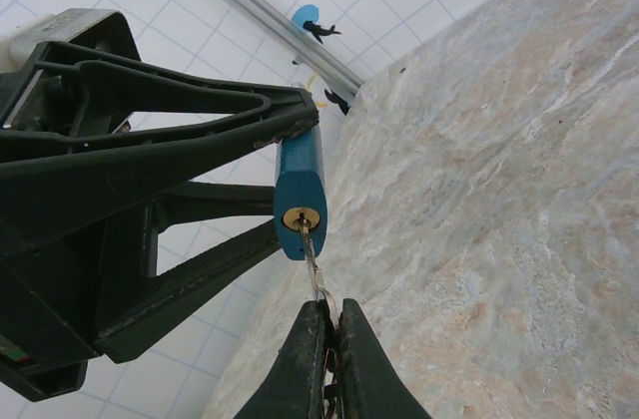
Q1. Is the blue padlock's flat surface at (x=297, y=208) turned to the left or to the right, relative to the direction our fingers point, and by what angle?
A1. 2° to the right

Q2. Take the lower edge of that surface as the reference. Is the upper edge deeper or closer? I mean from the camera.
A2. closer

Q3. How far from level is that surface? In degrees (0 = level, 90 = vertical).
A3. 83°

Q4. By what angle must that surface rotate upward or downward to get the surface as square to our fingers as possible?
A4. turn it 15° upward

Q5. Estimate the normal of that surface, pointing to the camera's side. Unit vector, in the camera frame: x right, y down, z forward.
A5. [0.03, 0.71, -0.70]

